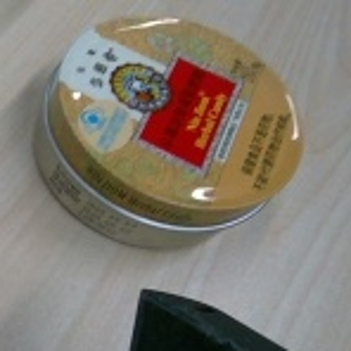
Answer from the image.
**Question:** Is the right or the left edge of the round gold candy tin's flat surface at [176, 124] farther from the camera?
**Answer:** the right edge

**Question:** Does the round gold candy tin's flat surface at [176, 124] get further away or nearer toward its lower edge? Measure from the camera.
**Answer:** nearer

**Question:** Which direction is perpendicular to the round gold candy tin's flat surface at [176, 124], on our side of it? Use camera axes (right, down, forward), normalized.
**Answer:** (0.48, -0.54, -0.69)

